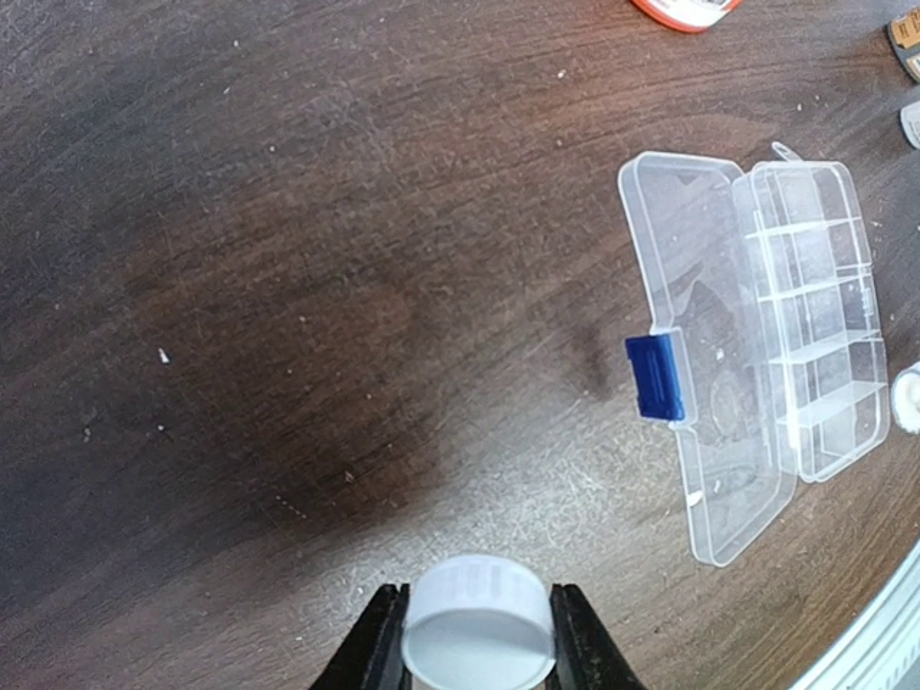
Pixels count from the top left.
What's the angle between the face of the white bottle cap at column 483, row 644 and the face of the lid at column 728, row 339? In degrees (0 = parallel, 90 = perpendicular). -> 15°.
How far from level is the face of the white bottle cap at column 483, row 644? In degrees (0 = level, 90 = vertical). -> 18°.
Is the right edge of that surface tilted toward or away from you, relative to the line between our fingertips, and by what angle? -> 1° toward me.
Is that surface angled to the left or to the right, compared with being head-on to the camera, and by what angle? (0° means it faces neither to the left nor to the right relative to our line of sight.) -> 1° to the left.
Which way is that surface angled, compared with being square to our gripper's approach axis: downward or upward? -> Upward.
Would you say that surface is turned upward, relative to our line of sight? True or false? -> False.
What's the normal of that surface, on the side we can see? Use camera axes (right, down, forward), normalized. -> x=-0.06, y=0.19, z=-0.98
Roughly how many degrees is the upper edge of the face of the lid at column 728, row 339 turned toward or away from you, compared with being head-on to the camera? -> 1° away from me.
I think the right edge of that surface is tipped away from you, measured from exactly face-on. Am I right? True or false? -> True.
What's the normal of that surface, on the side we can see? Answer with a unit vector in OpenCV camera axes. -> x=0.11, y=0.00, z=-0.99
